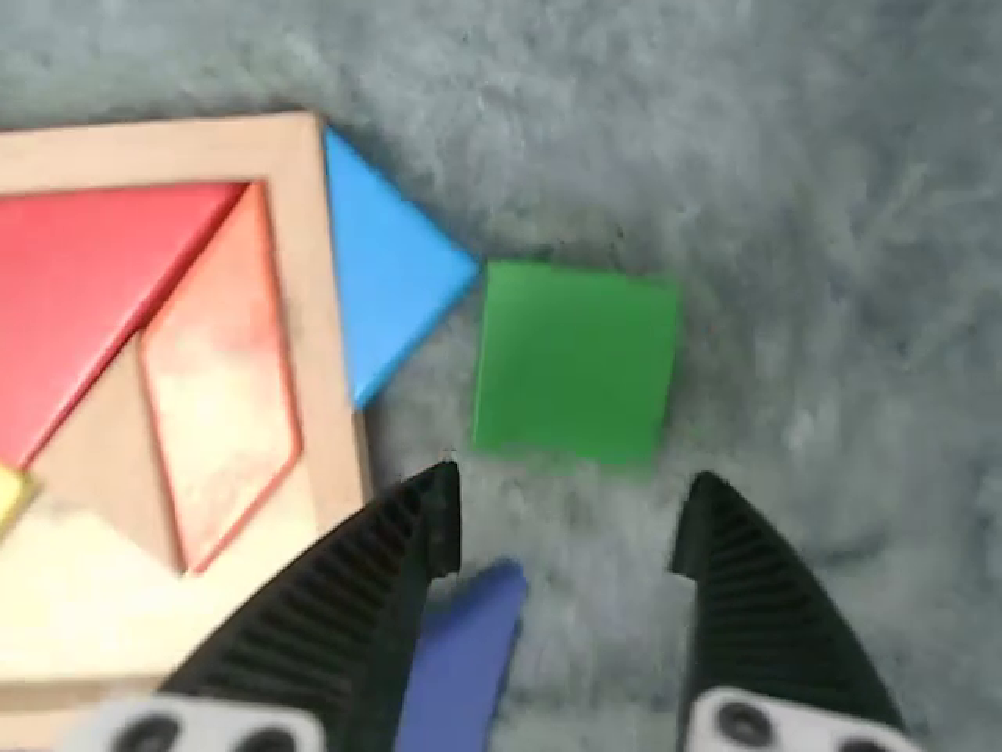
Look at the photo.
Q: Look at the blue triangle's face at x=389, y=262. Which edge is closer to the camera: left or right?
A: the right edge
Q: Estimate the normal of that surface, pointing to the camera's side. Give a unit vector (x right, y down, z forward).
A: [-0.07, 0.22, -0.97]
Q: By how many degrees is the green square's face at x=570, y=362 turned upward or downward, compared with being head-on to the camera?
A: 15° downward
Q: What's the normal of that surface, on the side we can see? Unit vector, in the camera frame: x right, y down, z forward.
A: [-0.02, 0.28, -0.96]
